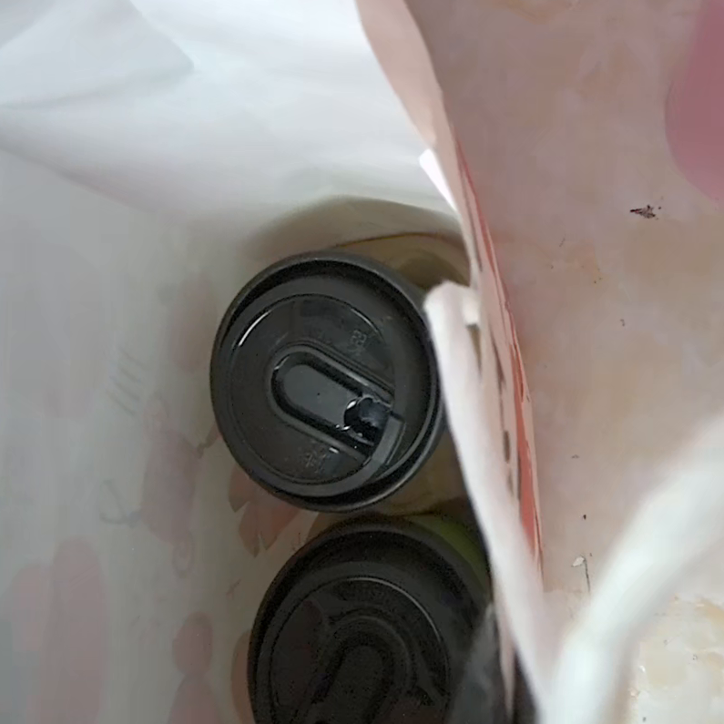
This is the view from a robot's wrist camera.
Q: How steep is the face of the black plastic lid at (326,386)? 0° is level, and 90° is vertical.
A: 8°
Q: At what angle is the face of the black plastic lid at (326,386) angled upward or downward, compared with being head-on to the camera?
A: Down by 8°
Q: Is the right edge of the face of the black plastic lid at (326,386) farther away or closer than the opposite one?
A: Closer
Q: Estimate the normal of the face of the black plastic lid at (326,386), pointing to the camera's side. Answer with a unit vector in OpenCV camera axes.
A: x=-0.37, y=0.09, z=-0.93
